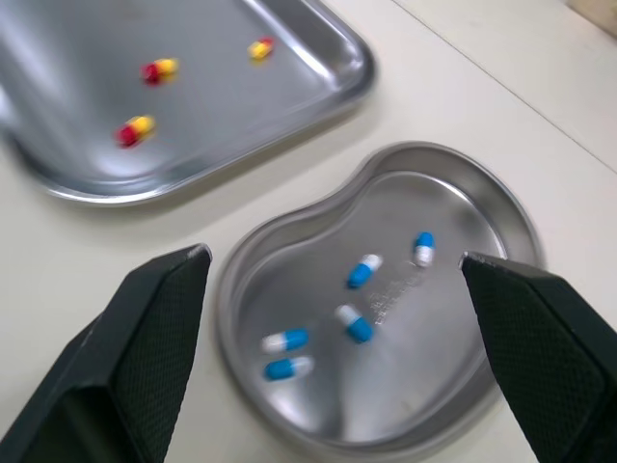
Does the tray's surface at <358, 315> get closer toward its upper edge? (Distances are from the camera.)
No

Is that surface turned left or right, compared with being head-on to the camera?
Right

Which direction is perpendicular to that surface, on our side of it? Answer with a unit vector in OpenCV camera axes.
(0.22, -0.46, -0.86)

